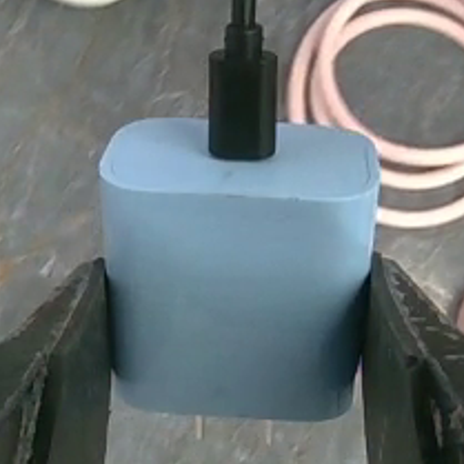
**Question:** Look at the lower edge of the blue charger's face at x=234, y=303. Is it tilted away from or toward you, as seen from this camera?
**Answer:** Away from me.

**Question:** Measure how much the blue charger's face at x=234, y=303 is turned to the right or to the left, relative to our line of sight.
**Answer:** To the left by 4°.

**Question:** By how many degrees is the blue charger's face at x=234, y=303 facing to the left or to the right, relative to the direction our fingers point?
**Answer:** To the left by 3°.

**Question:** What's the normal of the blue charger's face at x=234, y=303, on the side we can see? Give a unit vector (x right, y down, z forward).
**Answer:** [-0.07, 0.49, -0.87]

